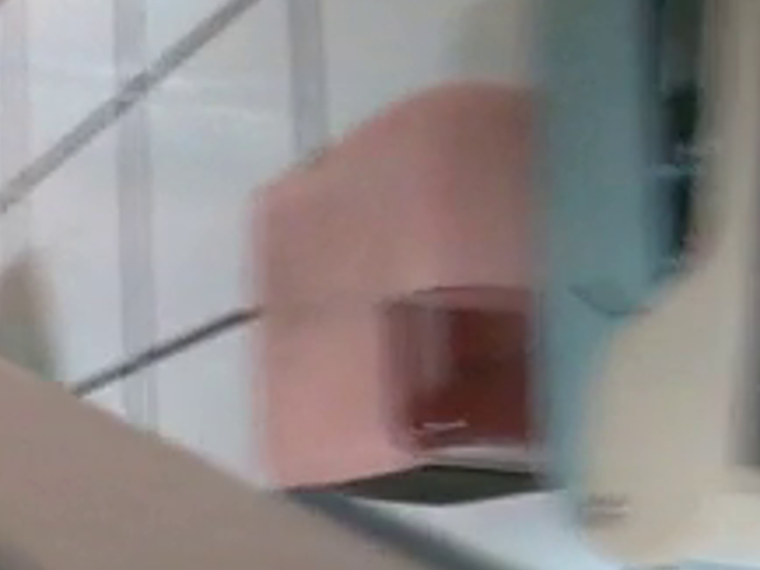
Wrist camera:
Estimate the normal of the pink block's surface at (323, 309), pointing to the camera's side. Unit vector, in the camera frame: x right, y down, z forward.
(-0.80, -0.12, -0.59)
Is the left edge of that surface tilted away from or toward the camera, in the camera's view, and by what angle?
55 degrees away.
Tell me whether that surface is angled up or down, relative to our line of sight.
Up.
